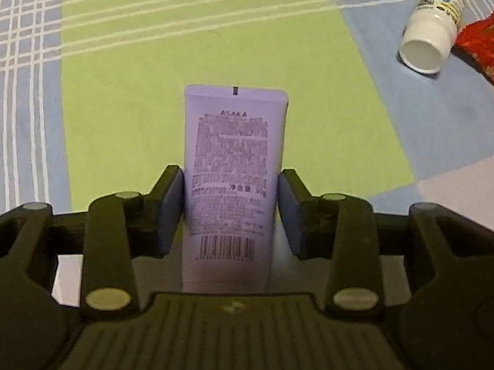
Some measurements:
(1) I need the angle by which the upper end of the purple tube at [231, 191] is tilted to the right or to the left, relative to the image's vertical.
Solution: 4 deg to the right.
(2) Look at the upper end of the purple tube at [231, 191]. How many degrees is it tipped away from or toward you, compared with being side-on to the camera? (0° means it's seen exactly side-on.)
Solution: 18 deg toward me.
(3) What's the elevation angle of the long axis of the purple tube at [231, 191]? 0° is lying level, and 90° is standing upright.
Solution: 29 deg.
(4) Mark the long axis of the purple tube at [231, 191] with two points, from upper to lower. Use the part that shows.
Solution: [239, 87] and [223, 294]
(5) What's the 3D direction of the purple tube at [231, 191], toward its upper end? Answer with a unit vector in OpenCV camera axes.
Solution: x=0.08, y=-0.96, z=-0.28
